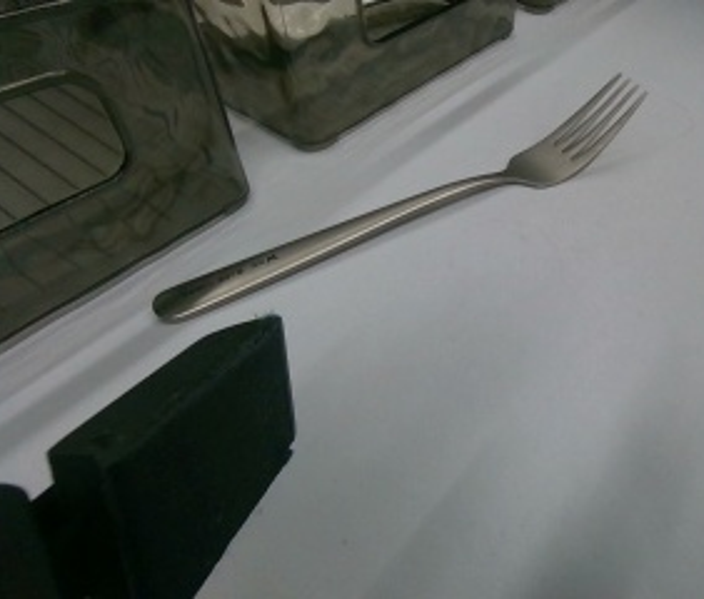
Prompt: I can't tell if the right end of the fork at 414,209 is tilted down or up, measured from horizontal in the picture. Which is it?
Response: Up

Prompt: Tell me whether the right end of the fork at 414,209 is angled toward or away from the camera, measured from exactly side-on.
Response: Away

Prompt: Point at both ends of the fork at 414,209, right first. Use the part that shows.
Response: 652,115 and 155,311

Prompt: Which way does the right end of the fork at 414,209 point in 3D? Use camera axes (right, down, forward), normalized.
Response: x=0.89, y=-0.42, z=0.20

